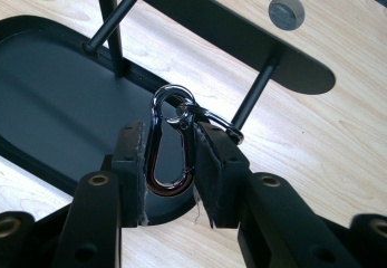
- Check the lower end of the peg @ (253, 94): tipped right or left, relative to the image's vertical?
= Left.
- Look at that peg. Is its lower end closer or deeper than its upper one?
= Closer.
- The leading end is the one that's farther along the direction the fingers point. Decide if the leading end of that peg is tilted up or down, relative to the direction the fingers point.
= Up.
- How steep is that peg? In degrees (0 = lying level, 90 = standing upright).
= 0°.
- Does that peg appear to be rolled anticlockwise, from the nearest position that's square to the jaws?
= No.
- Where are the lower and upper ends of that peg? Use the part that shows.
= (234, 127) and (275, 58)
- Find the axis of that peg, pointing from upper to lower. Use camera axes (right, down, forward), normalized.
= x=-0.51, y=0.84, z=-0.21
